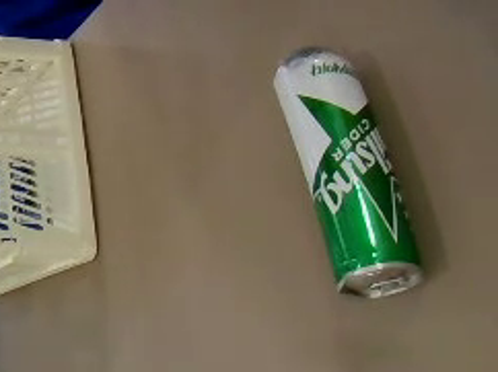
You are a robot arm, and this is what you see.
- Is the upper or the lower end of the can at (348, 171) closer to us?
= lower
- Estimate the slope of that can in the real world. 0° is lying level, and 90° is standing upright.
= 2°
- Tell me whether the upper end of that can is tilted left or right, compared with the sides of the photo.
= left
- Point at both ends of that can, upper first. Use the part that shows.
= (300, 50) and (385, 296)
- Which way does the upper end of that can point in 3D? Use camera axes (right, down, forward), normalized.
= x=-0.24, y=-0.90, z=0.37
